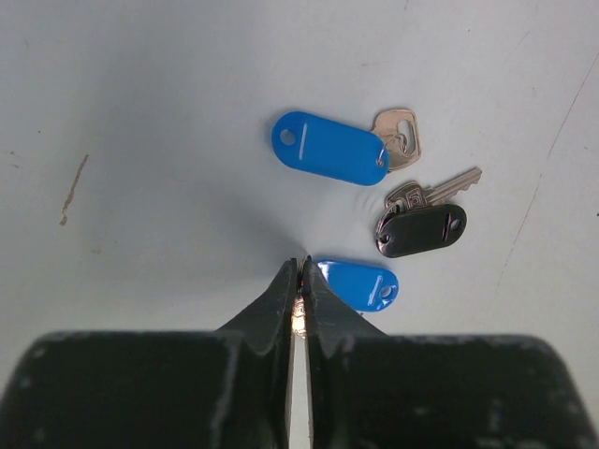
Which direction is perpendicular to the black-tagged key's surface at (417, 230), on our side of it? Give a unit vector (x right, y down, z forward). [0.34, 0.36, -0.86]
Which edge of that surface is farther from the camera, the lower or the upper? Lower.
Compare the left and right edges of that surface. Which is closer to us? Left.
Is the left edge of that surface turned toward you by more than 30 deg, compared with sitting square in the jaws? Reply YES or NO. NO
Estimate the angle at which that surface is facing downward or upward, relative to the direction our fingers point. 27 deg up.
